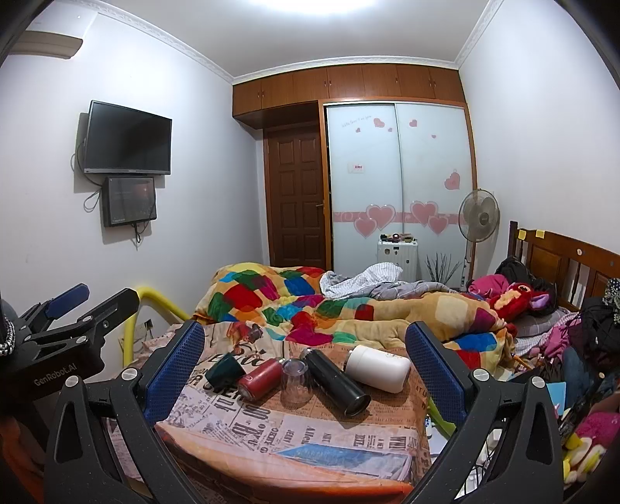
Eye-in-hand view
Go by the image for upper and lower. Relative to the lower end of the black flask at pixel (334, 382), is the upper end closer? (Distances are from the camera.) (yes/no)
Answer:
No.
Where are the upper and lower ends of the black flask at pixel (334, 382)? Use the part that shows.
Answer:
(307, 350) and (361, 412)
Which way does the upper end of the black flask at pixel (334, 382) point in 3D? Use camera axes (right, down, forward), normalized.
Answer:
[-0.46, -0.24, 0.85]
